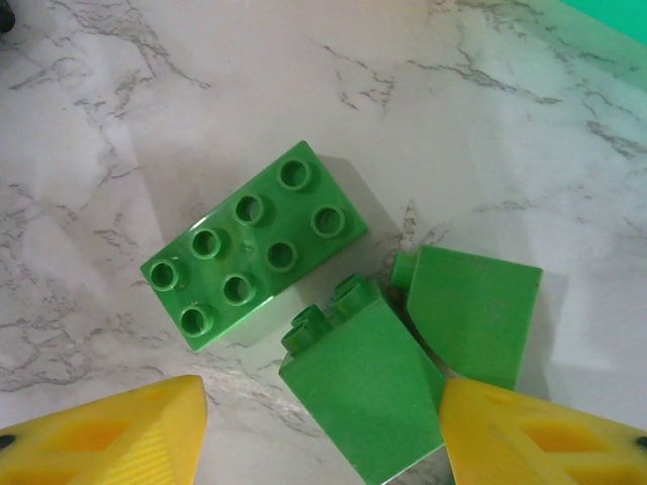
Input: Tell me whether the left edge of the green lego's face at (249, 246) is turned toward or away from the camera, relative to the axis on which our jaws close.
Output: away from the camera
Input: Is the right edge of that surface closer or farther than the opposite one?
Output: closer
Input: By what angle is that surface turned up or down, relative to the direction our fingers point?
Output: 25 deg up
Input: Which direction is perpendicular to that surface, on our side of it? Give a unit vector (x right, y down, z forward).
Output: (-0.16, -0.01, -0.99)
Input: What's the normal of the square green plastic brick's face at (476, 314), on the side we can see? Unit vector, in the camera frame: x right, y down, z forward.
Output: (-0.17, -0.01, -0.99)
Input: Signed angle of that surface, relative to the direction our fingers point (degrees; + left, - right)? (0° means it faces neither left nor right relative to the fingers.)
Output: 10
